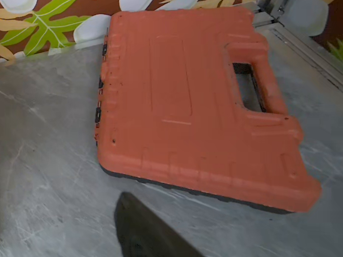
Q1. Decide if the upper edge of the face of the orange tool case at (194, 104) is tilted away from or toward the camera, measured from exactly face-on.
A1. Away

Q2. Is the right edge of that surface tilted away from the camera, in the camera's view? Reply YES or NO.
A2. YES

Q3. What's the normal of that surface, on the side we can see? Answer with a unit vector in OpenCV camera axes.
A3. (0.17, -0.50, -0.85)

